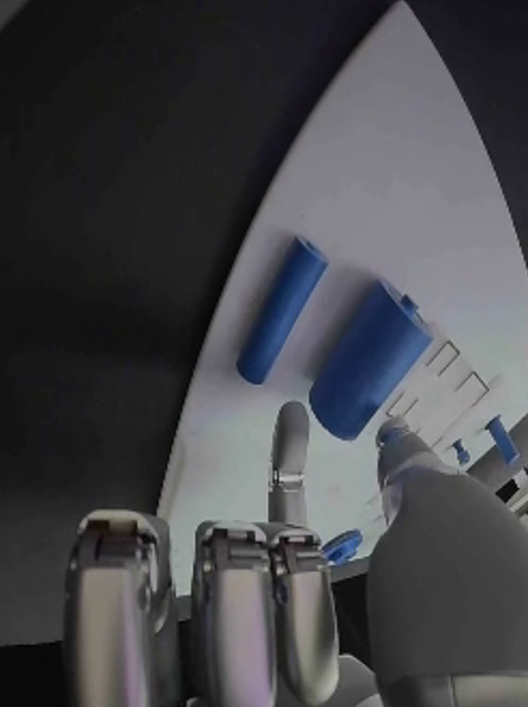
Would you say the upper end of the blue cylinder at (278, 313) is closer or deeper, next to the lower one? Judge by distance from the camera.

Closer

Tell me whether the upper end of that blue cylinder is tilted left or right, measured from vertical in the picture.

Right

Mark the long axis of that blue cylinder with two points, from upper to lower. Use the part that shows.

(314, 248) and (246, 379)

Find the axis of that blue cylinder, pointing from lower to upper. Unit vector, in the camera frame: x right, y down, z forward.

x=0.48, y=-0.78, z=-0.39

